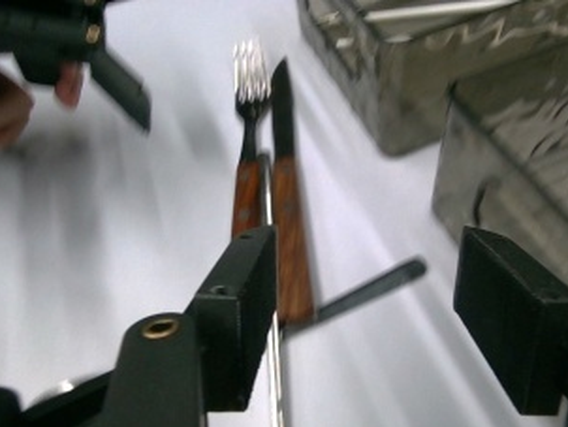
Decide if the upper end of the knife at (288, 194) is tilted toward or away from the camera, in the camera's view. away
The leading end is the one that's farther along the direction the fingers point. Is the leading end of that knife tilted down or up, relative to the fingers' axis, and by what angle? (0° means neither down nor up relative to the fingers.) up by 35°
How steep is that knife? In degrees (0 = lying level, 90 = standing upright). 3°
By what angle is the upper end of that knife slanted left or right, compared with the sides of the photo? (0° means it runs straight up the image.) left by 4°
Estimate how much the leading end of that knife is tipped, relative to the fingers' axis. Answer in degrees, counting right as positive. -7
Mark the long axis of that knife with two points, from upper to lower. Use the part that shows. (279, 61) and (296, 322)
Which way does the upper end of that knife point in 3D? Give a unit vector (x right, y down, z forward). (-0.04, -0.77, 0.63)
